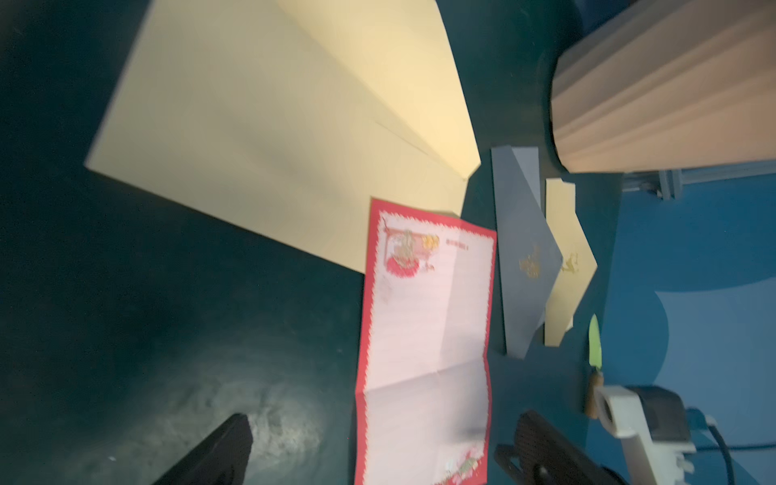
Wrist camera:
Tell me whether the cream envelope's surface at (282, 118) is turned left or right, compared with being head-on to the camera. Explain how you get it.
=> Normal (right, down, forward): x=0.64, y=0.03, z=-0.77
Result: right
